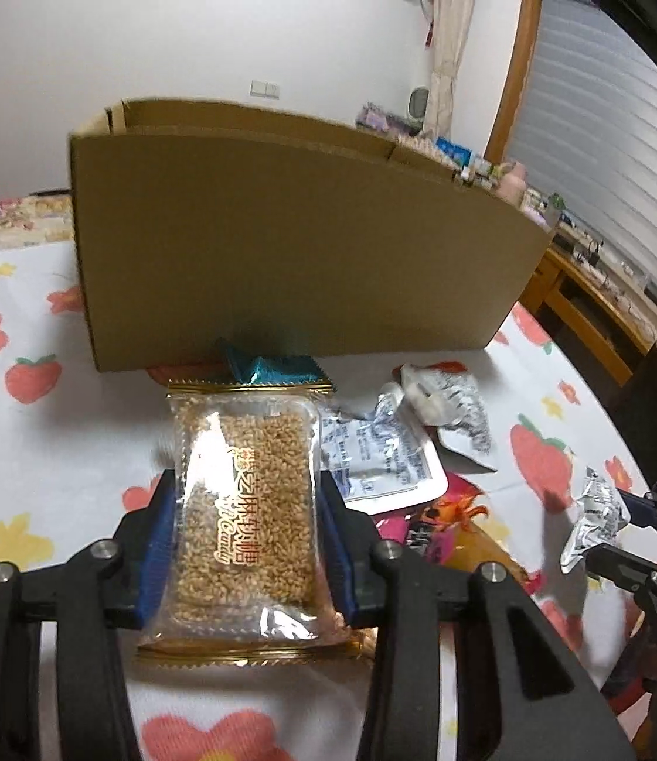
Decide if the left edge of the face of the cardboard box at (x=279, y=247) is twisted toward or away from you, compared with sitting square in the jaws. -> toward me
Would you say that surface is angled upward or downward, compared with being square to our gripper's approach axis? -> downward
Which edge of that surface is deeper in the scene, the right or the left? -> the right edge
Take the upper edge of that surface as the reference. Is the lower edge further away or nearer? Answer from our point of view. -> further away
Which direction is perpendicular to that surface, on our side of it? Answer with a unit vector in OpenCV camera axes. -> x=0.36, y=0.76, z=-0.53
